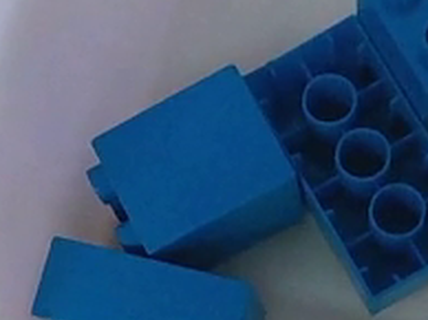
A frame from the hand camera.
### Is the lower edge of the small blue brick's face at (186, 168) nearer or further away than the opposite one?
Nearer.

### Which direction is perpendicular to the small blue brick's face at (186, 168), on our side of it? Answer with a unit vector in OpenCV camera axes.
(-0.18, -0.35, -0.92)

